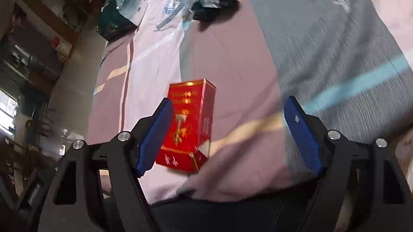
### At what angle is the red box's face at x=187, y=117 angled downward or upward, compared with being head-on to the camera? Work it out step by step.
Normal (right, down, forward): x=-0.53, y=-0.22, z=-0.82
Result: Up by 17 deg.

